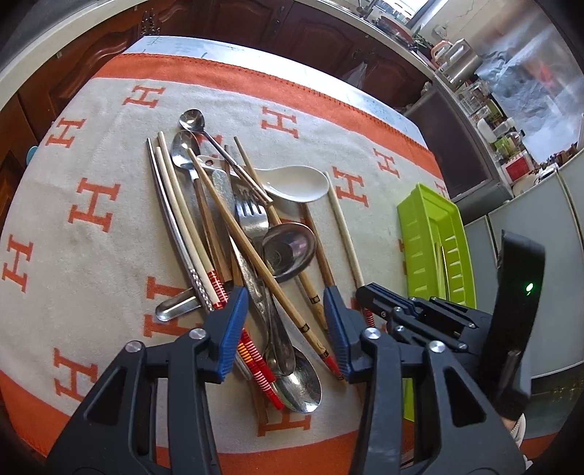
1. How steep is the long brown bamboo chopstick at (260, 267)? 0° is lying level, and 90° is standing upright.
3°
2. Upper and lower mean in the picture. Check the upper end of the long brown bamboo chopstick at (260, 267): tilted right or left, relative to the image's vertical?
left
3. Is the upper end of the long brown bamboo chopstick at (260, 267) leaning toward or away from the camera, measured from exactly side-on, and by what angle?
2° toward
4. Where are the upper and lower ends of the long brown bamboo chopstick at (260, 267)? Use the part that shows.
(187, 149) and (342, 378)
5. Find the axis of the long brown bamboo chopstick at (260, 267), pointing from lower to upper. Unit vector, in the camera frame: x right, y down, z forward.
[-0.56, -0.83, 0.01]
